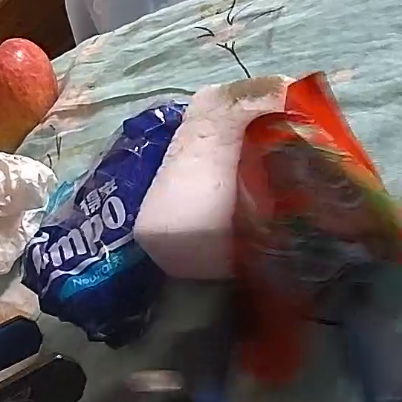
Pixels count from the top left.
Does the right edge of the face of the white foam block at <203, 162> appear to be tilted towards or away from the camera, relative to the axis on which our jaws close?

Towards the camera

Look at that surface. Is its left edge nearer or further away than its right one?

Further away

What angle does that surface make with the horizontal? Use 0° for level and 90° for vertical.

8°

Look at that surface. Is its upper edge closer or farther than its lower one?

Farther

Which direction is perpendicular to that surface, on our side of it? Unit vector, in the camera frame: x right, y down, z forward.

[-0.45, -0.62, -0.64]

